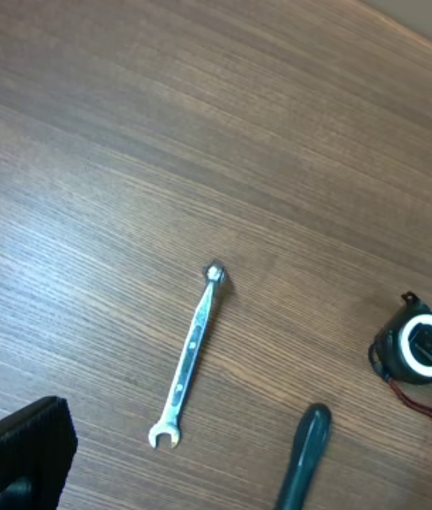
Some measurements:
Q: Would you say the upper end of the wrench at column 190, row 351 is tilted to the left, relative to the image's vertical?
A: no
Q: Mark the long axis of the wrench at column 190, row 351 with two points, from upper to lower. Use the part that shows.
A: column 219, row 261 and column 159, row 449
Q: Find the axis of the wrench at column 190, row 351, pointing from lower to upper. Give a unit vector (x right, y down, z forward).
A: [0.29, -0.91, 0.29]
